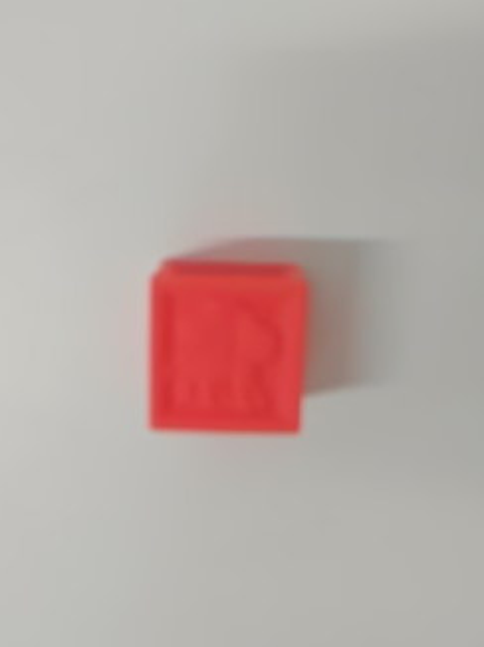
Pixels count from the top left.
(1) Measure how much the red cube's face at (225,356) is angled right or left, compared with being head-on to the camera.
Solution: Right by 4°.
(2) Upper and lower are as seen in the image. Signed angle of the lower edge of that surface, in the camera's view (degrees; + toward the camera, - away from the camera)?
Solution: -10
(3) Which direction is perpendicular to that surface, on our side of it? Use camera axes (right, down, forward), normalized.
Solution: (0.09, 0.15, -0.99)
